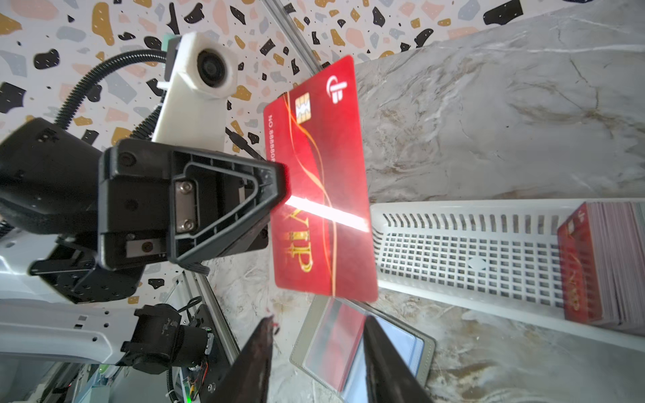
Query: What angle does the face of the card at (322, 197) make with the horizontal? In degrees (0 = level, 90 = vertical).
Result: 31°
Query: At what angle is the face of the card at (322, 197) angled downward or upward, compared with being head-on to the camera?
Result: 1° up
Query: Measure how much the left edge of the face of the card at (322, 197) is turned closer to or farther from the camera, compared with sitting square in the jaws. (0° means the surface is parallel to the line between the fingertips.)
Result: 34° farther
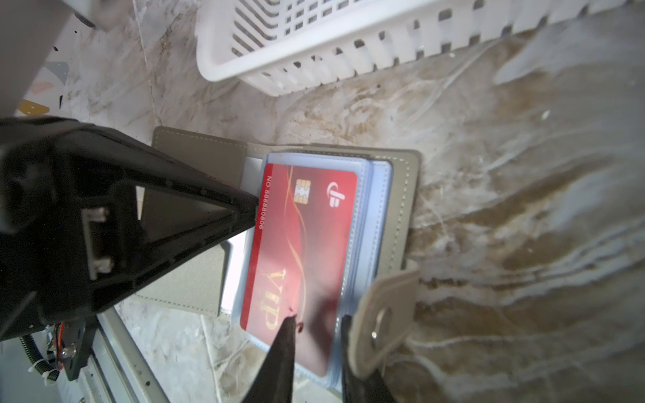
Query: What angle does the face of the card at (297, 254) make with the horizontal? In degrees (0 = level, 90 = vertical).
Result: 2°
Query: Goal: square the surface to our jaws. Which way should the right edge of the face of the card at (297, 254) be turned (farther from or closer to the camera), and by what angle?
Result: turn it 28° farther from the camera
